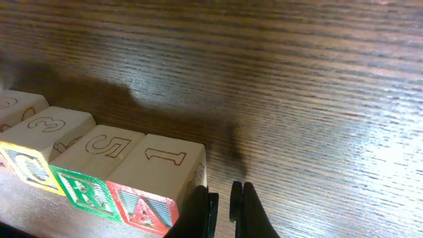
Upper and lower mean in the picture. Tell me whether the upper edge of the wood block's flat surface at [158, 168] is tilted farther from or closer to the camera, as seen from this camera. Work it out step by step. Normal (right, down, forward): (0.02, -0.77, -0.64)
Result: farther
